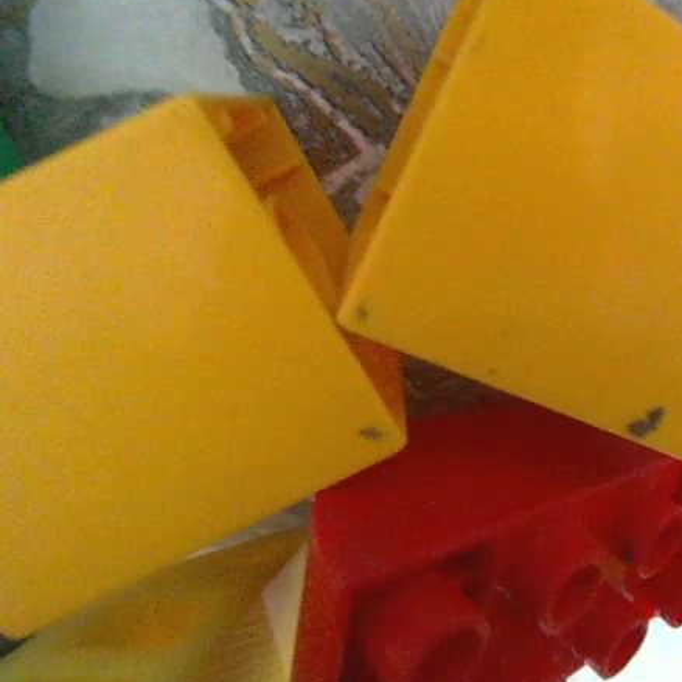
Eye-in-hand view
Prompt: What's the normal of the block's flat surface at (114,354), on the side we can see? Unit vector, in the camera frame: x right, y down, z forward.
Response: (-0.10, 0.36, -0.93)

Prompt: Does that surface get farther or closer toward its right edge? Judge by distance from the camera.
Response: closer

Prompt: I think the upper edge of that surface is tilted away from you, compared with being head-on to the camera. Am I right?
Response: no

